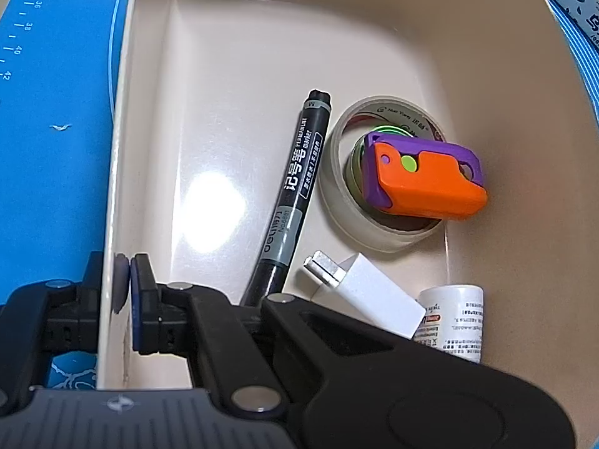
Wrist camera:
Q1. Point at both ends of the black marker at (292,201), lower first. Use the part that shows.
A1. (257,309) and (320,91)

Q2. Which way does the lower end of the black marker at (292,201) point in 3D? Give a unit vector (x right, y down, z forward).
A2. (-0.26, 0.91, -0.33)

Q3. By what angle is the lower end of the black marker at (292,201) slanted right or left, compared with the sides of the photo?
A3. 16 degrees left

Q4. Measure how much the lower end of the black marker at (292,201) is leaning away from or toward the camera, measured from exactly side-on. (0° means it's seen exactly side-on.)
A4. 23 degrees toward the camera

